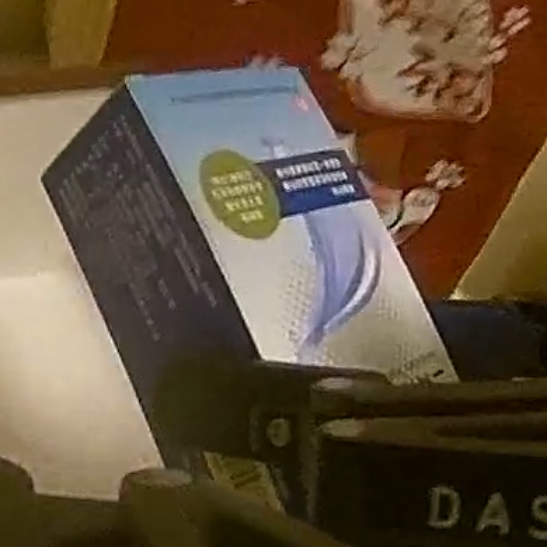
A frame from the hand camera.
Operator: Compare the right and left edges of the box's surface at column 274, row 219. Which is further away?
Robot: Right.
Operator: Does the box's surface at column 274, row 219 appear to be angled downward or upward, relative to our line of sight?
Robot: Up.
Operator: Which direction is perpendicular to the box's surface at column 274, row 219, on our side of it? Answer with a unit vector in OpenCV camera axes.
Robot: (0.56, -0.45, -0.69)
